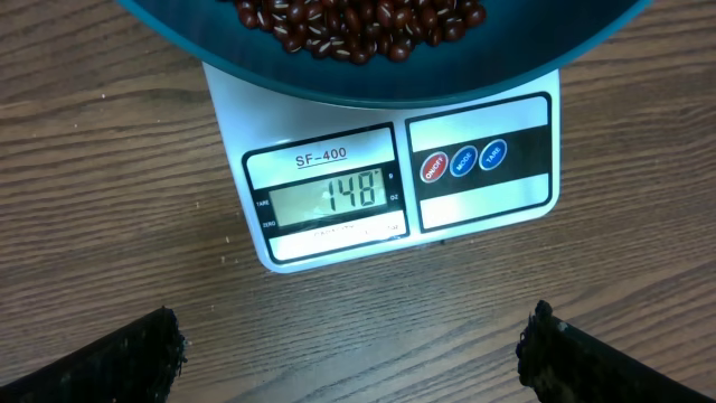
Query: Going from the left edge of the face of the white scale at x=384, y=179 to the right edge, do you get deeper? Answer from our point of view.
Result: Yep.
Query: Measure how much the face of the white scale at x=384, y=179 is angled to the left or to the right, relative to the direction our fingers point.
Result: 6° to the right.
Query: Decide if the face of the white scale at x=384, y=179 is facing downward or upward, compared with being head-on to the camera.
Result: Downward.
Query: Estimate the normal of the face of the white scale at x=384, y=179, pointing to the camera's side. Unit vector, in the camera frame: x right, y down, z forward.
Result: x=0.09, y=0.30, z=-0.95
